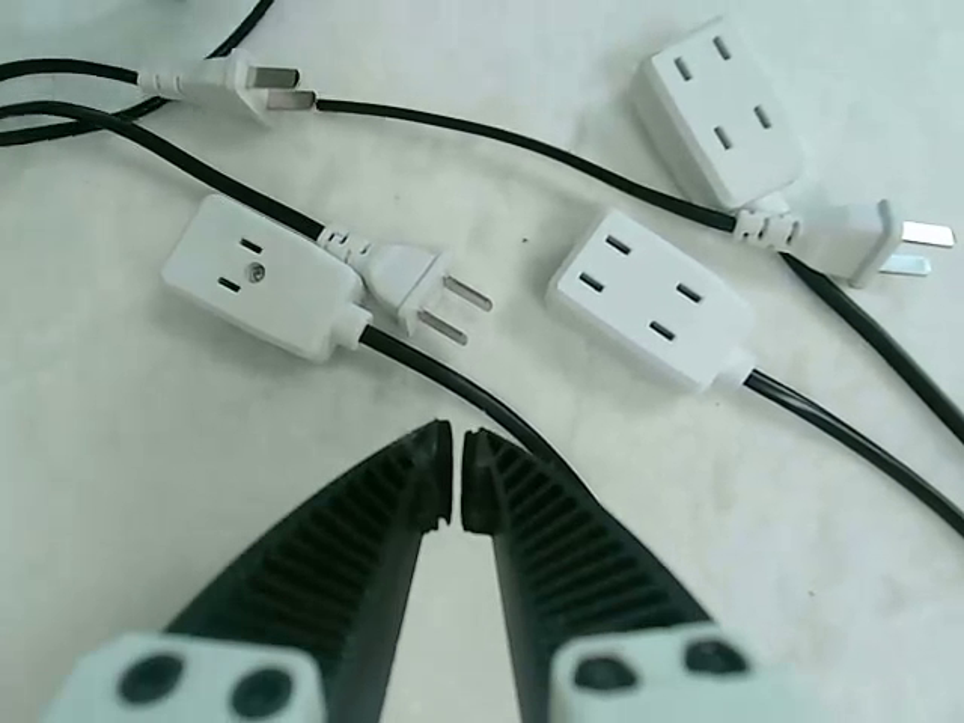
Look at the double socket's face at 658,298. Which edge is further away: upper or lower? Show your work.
Normal (right, down, forward): x=-0.04, y=-0.17, z=-0.99
Result: Upper.
